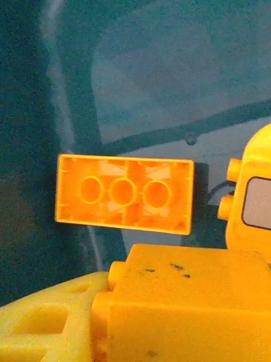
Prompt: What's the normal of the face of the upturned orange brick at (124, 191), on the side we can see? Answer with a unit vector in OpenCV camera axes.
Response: x=-0.36, y=-0.01, z=-0.93

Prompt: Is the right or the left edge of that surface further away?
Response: left

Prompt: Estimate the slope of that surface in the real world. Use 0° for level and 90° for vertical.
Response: 2°

